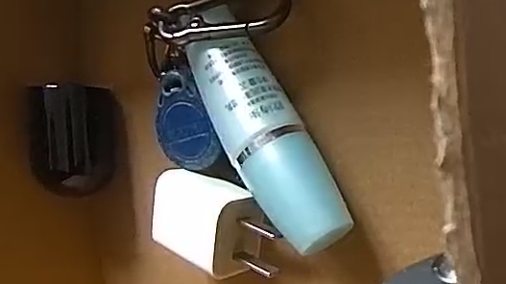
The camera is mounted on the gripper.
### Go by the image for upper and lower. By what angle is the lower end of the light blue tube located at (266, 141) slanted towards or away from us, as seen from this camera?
towards us by 20 deg

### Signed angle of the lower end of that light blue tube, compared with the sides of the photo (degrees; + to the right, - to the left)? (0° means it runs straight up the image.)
27

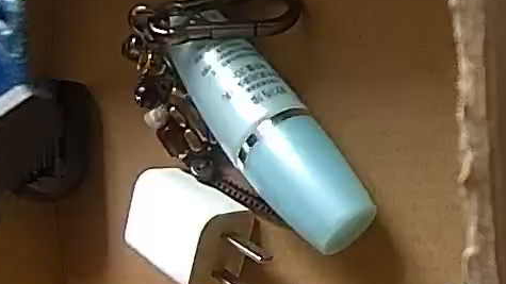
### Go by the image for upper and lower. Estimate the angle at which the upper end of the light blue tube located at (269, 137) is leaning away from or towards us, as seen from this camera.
away from us by 25 deg

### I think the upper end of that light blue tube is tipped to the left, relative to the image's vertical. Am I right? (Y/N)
Y

